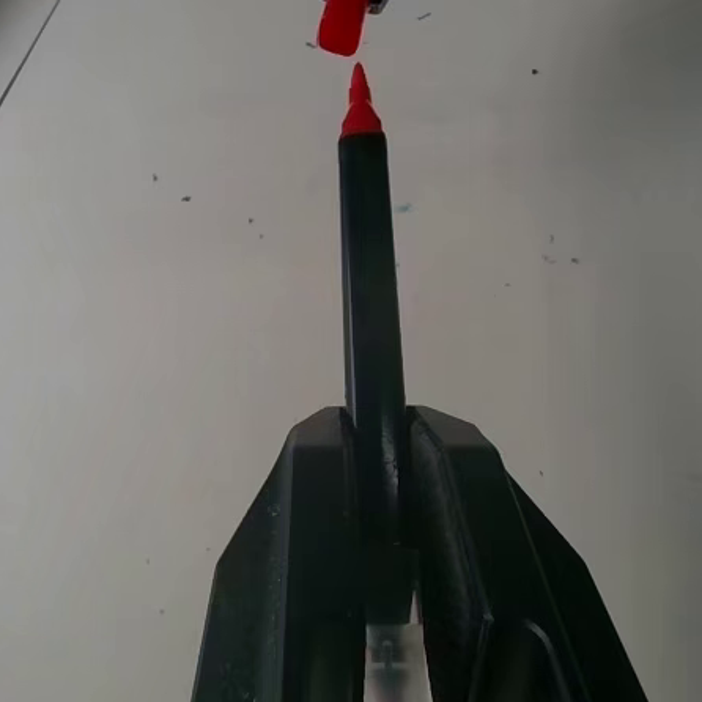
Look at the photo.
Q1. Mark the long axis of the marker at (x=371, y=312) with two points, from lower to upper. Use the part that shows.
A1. (x=385, y=544) and (x=354, y=64)

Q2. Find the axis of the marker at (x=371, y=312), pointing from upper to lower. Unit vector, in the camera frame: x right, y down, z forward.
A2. (0.05, 0.92, -0.38)

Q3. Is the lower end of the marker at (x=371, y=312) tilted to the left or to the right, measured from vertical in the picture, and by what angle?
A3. 4° to the right.

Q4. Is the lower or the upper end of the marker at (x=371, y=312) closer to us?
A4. The lower end.

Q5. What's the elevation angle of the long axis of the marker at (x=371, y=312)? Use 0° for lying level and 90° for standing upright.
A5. 7°.

